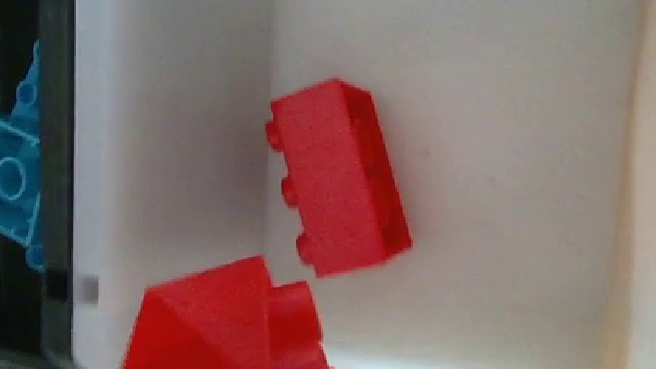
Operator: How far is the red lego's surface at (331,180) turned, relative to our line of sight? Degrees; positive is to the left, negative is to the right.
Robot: 18
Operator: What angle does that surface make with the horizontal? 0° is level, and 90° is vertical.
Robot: 1 deg
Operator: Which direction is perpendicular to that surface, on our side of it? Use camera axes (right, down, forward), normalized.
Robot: (-0.31, 0.03, -0.95)
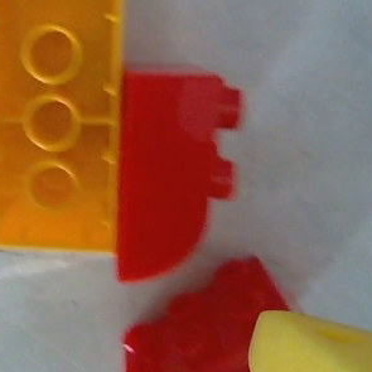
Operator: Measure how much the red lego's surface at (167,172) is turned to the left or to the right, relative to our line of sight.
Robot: 7 deg right
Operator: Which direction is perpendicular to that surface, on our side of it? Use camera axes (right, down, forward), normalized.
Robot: (0.15, 0.29, -0.95)
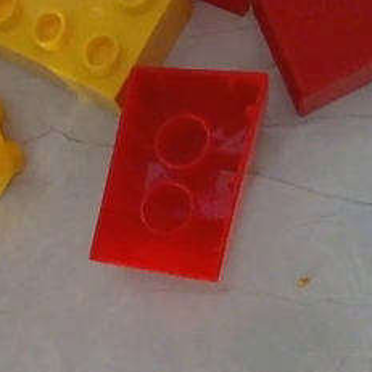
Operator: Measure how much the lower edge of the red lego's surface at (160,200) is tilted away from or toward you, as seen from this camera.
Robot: 15 deg toward
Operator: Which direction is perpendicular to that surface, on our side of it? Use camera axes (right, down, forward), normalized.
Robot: (-0.05, -0.27, -0.96)
